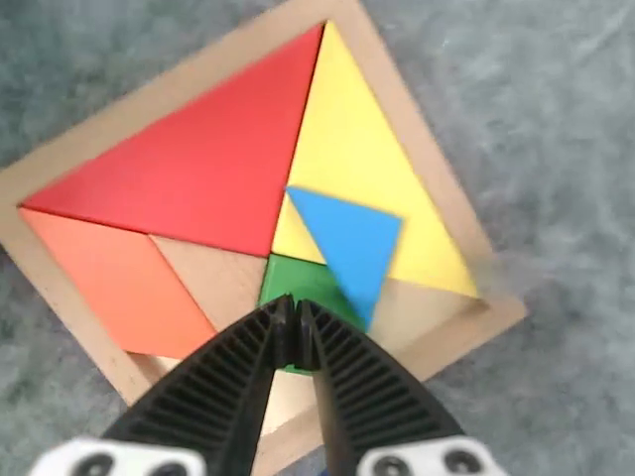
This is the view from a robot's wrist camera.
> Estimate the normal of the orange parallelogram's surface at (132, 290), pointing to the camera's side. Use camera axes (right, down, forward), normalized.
[0.12, 0.16, -0.98]
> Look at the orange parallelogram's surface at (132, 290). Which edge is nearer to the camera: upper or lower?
upper
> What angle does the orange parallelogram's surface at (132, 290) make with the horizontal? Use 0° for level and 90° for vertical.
4 deg
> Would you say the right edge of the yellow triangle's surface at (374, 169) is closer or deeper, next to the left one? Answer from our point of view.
deeper
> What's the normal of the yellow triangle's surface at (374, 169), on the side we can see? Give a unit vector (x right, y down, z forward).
[0.14, 0.13, -0.98]
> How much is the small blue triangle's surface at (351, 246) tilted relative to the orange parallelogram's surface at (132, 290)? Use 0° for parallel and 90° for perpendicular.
1 deg
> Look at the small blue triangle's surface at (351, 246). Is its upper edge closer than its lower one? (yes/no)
yes
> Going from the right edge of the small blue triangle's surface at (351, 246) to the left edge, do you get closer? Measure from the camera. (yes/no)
yes
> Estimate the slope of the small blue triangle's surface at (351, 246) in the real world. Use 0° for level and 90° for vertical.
4 deg
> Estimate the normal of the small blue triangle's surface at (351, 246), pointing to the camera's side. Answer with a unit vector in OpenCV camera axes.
[0.13, 0.16, -0.98]
